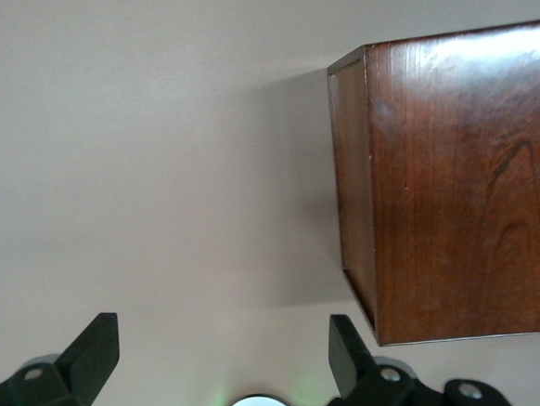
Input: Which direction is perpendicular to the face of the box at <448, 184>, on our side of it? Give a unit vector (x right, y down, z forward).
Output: x=0.01, y=0.25, z=-0.97
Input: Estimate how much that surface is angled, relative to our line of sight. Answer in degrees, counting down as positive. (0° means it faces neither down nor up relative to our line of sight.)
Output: 13
